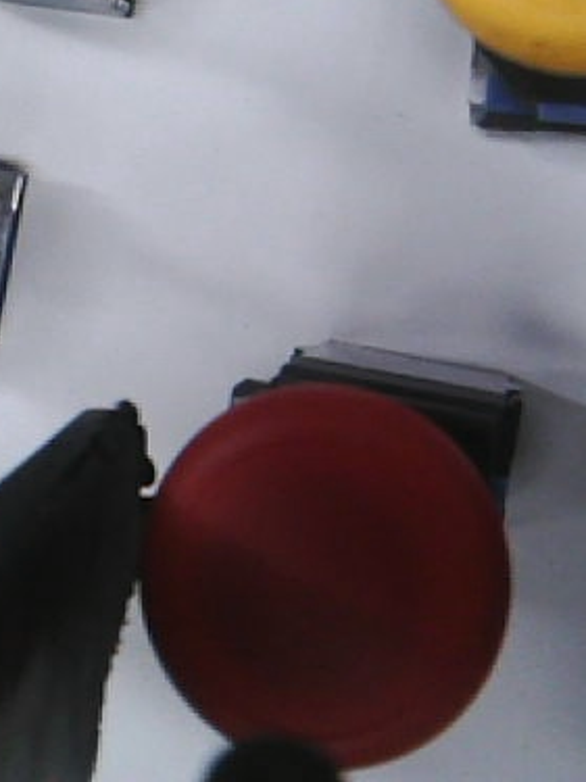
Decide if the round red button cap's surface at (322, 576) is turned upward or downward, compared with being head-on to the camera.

downward

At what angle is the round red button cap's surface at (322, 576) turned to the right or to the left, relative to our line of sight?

to the left by 11 deg

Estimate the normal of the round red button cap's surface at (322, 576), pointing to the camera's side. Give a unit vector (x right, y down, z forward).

(-0.21, 0.11, -0.97)

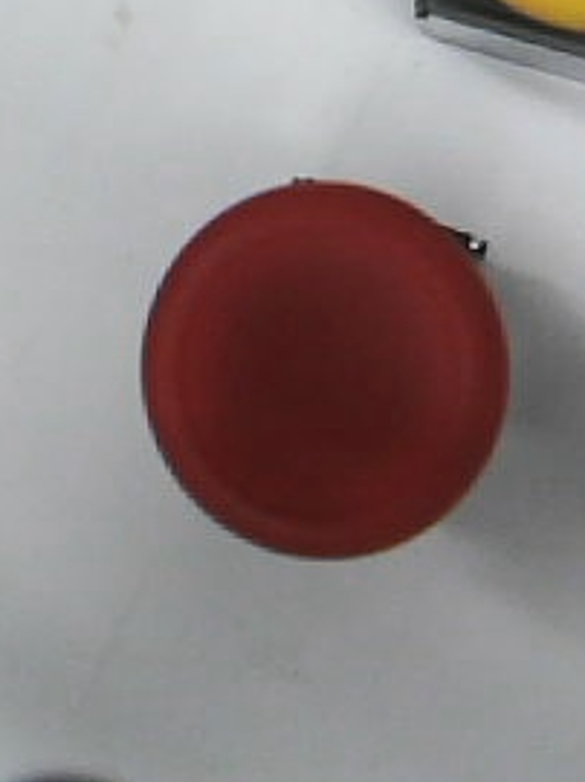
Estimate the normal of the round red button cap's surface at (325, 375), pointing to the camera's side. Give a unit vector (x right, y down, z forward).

(-0.10, 0.07, -0.99)

